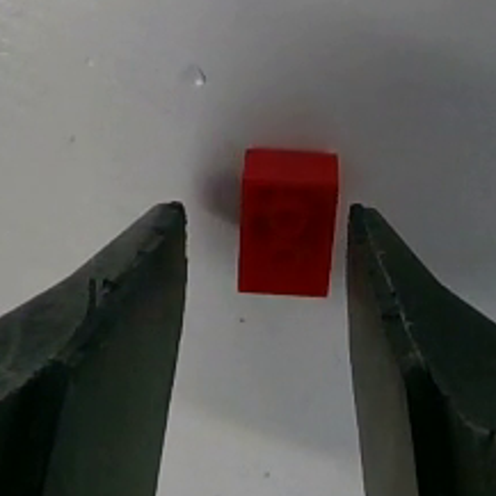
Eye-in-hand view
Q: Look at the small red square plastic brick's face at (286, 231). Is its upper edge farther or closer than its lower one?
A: closer
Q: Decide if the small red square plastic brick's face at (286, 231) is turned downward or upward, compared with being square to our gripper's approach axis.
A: upward
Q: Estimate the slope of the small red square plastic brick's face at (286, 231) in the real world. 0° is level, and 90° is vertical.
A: 2°
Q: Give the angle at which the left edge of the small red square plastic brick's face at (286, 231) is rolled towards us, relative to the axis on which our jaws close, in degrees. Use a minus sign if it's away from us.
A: 0
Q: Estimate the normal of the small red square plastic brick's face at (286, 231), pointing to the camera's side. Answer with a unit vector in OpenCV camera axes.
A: (-0.05, 0.57, -0.82)
